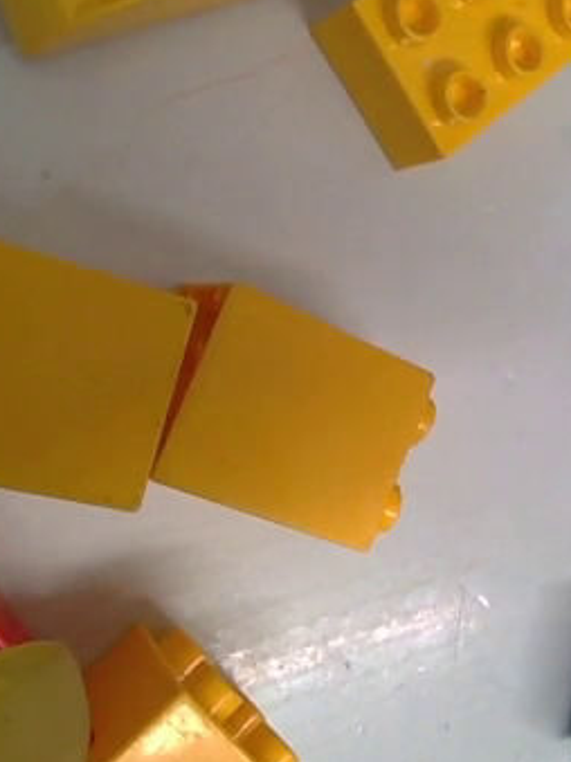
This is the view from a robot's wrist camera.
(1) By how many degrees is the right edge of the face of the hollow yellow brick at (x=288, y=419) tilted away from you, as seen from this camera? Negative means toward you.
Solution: 22
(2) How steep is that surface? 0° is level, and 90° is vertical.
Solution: 0 deg
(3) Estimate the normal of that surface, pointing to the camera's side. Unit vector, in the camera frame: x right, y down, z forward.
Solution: x=0.36, y=0.10, z=-0.93
